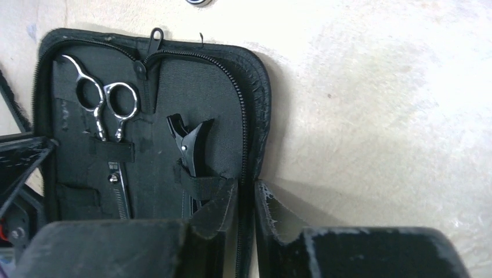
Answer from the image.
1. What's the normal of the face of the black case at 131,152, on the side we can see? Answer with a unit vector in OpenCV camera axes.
x=-0.34, y=0.22, z=-0.91
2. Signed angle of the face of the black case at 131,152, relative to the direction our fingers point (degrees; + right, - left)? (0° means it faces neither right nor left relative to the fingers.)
-22
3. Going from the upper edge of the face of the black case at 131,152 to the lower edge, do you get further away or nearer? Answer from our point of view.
further away
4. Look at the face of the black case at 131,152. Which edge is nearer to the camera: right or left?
the right edge
